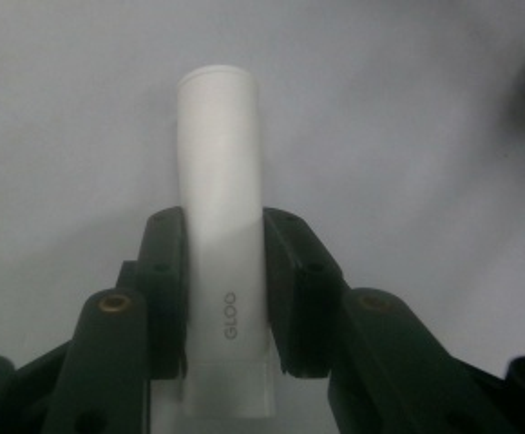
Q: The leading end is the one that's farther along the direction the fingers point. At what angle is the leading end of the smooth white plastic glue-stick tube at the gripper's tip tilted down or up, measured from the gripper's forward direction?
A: up by 62°
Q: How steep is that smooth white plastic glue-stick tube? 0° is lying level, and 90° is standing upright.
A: 8°
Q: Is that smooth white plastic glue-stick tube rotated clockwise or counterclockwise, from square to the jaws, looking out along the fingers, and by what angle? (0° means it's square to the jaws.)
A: counterclockwise by 1°
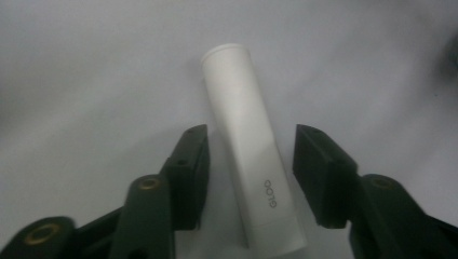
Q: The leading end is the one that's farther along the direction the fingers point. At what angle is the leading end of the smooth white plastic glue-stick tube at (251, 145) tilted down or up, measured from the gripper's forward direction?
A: up by 58°
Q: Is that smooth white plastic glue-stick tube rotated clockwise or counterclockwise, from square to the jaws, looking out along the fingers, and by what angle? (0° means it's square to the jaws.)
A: counterclockwise by 16°
